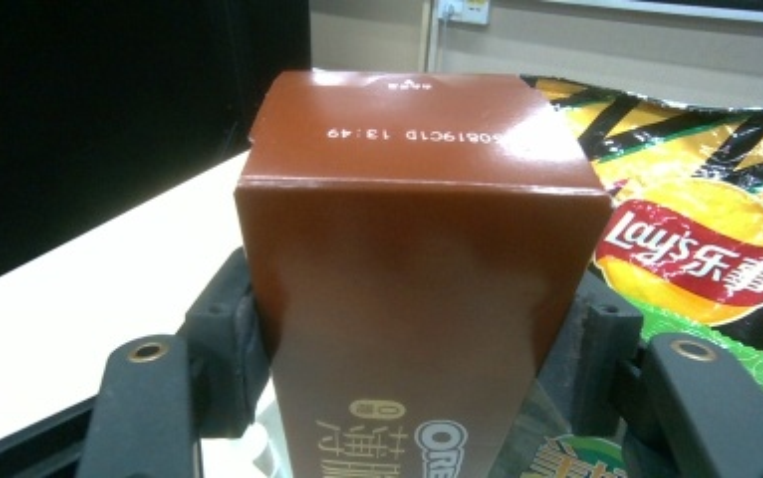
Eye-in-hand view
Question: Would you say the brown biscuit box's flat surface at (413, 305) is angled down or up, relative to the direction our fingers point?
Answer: Down

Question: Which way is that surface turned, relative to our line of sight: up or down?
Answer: Down

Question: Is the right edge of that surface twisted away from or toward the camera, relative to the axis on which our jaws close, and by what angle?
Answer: Toward by 1 degree

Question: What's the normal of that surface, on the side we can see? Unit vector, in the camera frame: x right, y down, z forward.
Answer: (0.03, 0.59, -0.81)

